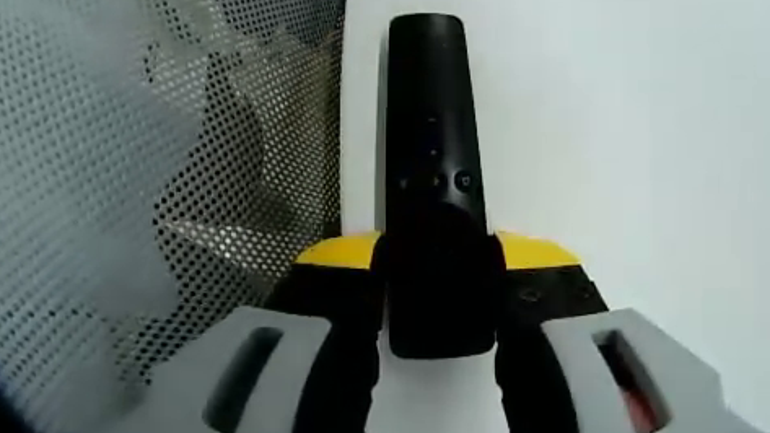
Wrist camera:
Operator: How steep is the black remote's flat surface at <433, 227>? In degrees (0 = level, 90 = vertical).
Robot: 1 degree
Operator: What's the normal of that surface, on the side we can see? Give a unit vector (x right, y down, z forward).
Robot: (-0.20, -0.16, -0.97)
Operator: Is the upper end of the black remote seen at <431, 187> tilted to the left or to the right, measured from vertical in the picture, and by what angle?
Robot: to the left by 3 degrees
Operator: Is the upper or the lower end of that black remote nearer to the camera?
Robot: the lower end
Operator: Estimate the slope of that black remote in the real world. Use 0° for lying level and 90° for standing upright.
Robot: 0 degrees
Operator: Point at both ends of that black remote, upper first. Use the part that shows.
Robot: <424, 14> and <440, 357>
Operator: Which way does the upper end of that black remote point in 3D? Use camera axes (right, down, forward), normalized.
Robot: (0.00, -0.99, 0.16)
